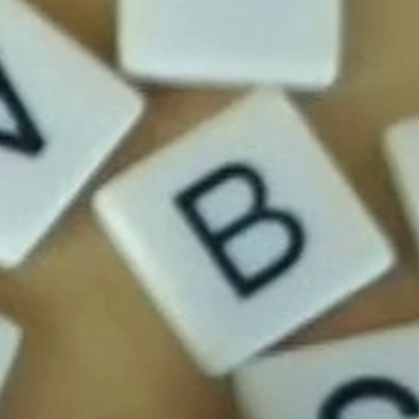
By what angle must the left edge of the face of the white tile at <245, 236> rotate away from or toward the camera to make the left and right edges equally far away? Turn it 14 deg away from the camera
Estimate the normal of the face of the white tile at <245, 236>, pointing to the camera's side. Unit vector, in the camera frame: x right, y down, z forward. x=0.23, y=-0.17, z=-0.96
